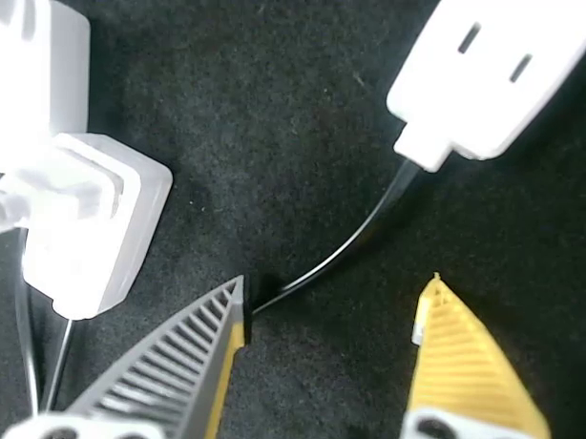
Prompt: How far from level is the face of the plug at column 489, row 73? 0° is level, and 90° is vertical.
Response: 7°

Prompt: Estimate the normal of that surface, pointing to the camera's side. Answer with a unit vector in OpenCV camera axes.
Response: (-0.33, 0.13, -0.93)

